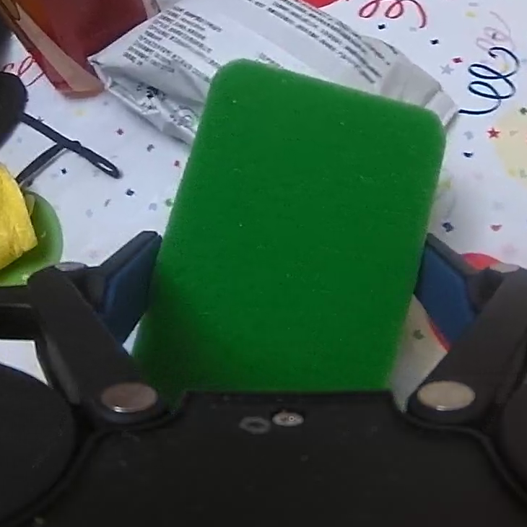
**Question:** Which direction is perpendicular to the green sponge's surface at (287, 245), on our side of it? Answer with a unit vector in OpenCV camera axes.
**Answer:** x=-0.08, y=0.00, z=-1.00

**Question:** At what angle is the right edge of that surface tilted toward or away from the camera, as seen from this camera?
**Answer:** toward the camera by 2 degrees

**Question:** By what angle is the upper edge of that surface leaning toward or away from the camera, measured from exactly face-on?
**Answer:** away from the camera by 2 degrees

